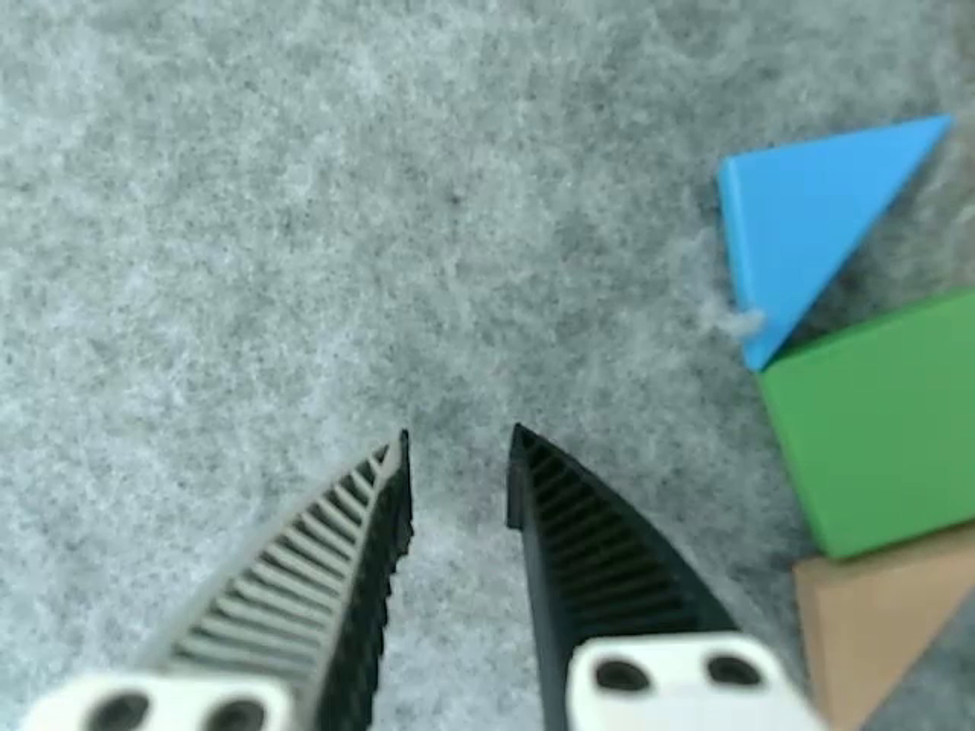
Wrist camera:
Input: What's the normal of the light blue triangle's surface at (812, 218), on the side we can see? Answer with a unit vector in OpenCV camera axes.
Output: [-0.11, 0.12, -0.99]
